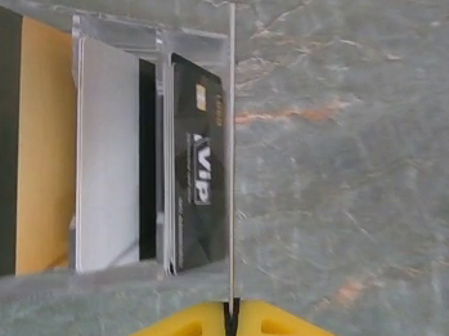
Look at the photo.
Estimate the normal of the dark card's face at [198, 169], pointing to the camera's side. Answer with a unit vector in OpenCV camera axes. (0.91, -0.06, -0.42)
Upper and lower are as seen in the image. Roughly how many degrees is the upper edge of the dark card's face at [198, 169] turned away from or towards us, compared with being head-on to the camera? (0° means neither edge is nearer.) Away from us by 7°.
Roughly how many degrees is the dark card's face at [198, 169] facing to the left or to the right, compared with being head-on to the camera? To the right by 62°.
